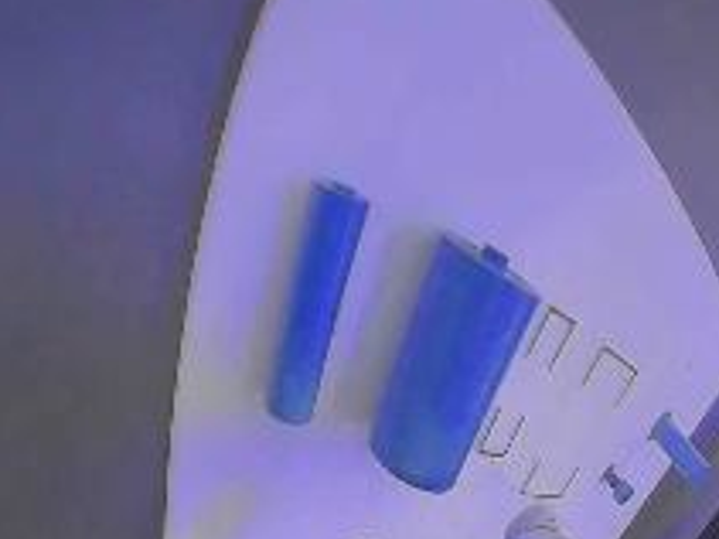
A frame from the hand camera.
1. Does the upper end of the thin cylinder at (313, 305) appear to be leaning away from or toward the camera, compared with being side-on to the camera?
toward the camera
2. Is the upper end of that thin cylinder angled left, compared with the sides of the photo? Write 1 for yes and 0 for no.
0
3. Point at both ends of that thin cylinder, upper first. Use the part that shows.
(348, 189) and (284, 421)
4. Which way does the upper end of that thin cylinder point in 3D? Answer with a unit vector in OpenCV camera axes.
(0.35, -0.92, -0.18)
